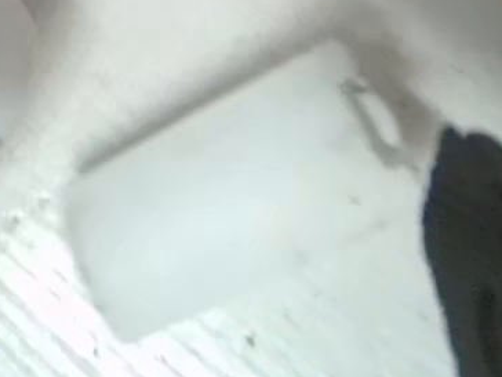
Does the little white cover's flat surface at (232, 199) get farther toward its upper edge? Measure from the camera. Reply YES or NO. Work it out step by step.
Normal (right, down, forward): [-0.23, 0.25, -0.94]
Result: NO
